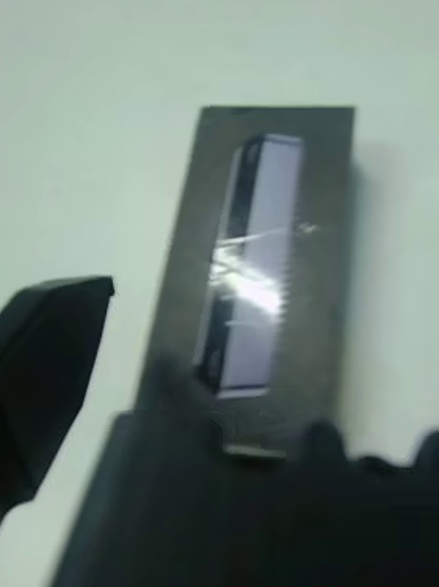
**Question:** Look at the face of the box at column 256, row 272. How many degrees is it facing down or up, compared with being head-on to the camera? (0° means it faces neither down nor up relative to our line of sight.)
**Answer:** up by 30°

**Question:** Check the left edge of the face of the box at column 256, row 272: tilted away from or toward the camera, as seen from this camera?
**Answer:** away

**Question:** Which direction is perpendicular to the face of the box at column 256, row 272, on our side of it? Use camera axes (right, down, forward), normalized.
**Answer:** x=-0.28, y=-0.44, z=-0.85

